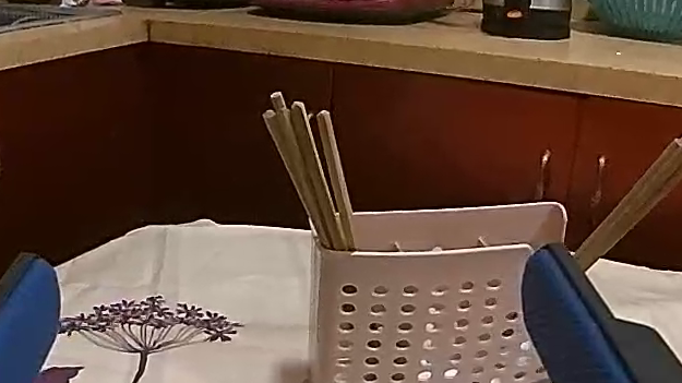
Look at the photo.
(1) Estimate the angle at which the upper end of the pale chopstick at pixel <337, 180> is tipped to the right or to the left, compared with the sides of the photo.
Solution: 12° left
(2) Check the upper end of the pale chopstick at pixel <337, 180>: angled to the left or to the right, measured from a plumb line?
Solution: Left
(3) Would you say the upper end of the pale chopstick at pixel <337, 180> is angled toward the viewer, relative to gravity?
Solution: Yes
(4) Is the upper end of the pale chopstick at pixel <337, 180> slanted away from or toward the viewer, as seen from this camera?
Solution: Toward
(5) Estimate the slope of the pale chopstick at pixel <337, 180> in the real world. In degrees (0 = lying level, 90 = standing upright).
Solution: 64°
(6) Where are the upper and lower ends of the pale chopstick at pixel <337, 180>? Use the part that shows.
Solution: <322, 110> and <352, 249>
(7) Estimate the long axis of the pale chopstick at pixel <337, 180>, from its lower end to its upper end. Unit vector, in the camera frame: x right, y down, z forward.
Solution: [-0.15, -0.70, -0.70]
